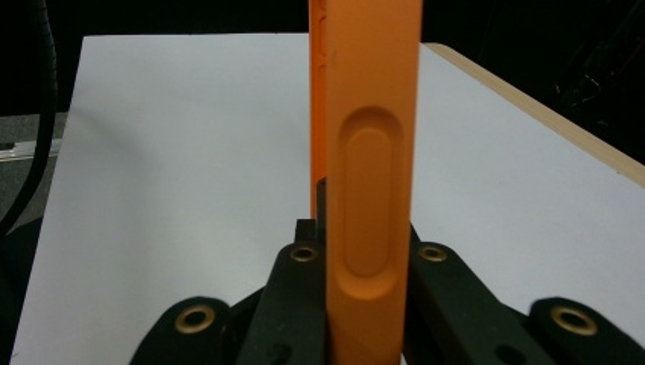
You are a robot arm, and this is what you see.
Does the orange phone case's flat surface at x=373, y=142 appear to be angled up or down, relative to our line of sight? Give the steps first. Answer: Normal (right, down, forward): [-0.03, 0.29, -0.96]
Result: down
